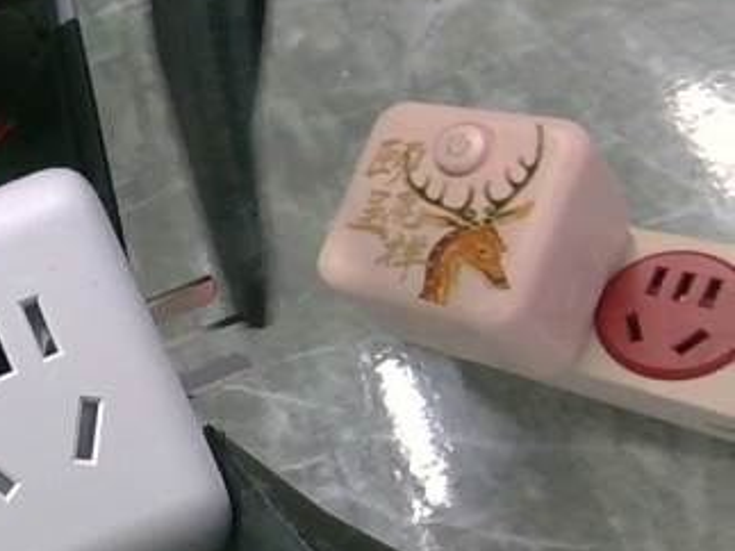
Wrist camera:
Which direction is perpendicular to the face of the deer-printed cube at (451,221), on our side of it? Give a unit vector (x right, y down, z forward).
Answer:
x=-0.36, y=-0.31, z=-0.88
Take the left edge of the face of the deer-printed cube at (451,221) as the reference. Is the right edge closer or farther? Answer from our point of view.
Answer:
closer
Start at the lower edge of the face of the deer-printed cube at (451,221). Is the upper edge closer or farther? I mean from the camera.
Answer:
farther
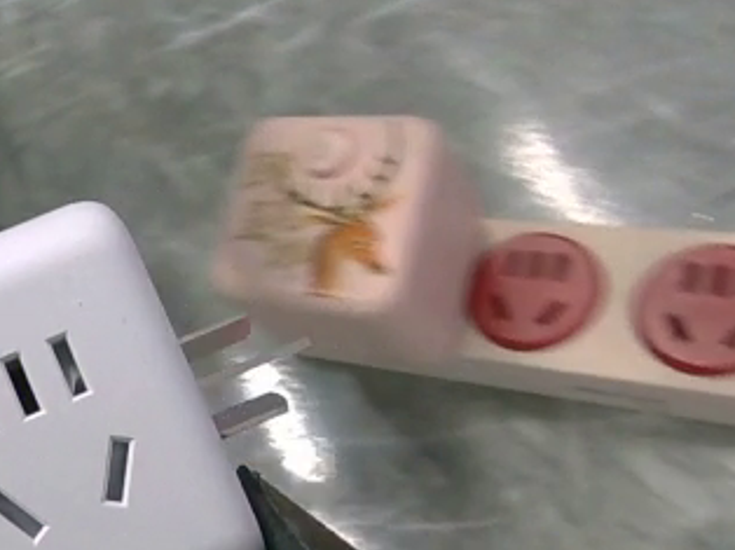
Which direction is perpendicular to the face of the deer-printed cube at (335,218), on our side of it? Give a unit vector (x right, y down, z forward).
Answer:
x=-0.29, y=-0.33, z=-0.90
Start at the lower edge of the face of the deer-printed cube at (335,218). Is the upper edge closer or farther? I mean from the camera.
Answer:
farther
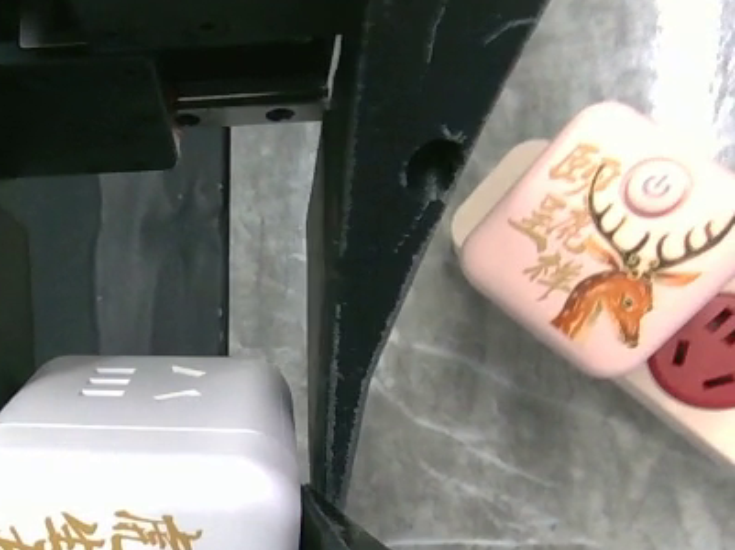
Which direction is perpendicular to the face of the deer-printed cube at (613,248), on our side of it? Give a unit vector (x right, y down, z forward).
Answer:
x=-0.22, y=-0.12, z=-0.97
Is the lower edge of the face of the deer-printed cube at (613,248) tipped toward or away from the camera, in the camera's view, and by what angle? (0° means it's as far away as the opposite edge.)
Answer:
8 deg toward
